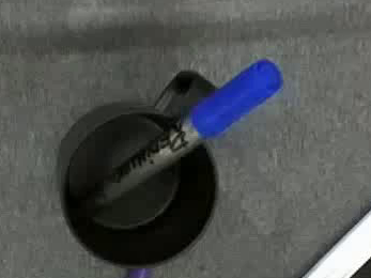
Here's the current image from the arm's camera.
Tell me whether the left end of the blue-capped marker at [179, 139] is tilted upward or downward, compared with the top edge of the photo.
Down.

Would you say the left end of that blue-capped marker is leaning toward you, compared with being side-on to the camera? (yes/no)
No.

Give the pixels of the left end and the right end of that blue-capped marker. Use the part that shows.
[86, 206] and [277, 68]

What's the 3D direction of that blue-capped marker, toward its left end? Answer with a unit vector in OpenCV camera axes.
[-0.60, 0.42, 0.68]

